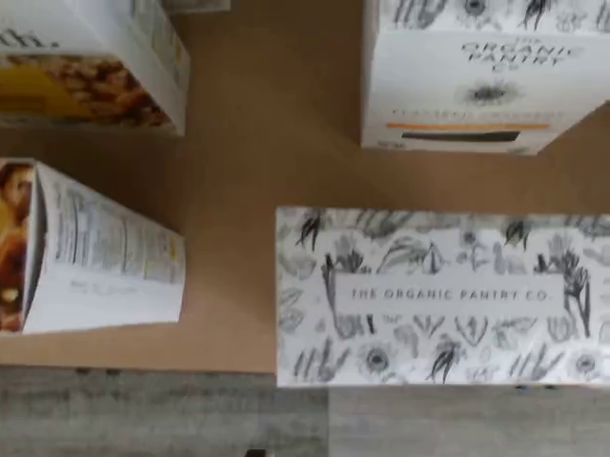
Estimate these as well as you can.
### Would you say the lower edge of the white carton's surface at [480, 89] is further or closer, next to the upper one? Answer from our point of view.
Further.

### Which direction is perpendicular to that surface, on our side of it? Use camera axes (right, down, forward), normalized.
[-0.03, 0.99, -0.15]

